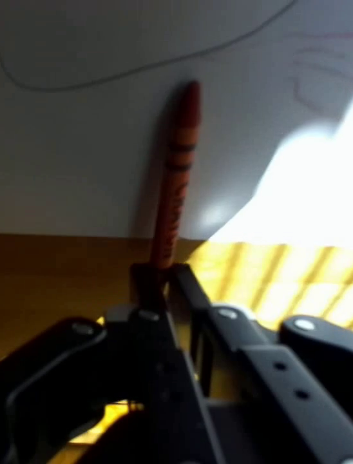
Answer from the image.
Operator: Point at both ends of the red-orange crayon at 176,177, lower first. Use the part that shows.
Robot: 158,268 and 195,81
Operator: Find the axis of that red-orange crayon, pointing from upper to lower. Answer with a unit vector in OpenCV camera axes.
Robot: x=-0.15, y=0.69, z=0.70
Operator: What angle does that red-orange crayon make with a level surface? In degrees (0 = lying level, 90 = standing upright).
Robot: 6 deg
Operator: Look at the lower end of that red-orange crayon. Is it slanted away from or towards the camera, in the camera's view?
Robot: away
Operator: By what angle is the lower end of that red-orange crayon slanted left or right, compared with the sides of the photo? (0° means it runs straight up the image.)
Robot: 11 deg left
